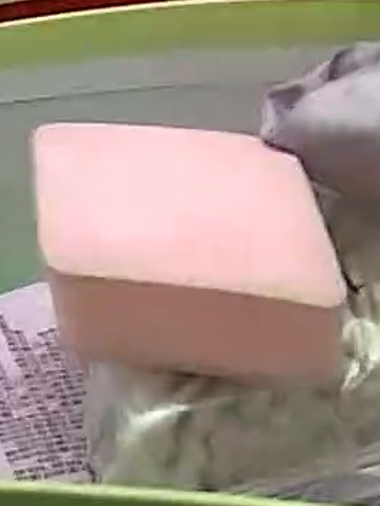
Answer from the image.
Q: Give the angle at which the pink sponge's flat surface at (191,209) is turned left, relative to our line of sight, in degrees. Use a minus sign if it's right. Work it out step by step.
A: Normal (right, down, forward): (-0.06, -0.75, -0.66)
Result: 6
